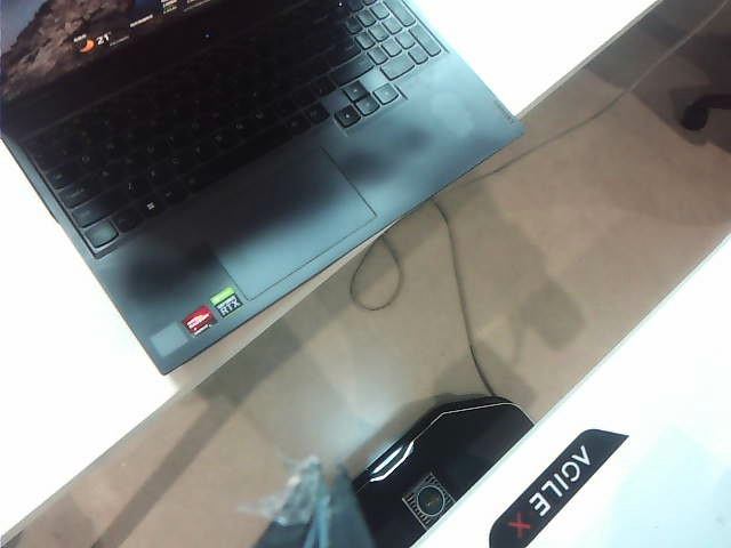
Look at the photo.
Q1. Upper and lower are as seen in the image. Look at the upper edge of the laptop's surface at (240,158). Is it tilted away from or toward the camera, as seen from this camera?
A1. Away.

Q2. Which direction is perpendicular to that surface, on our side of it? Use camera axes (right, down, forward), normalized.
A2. [0.11, -0.31, -0.94]

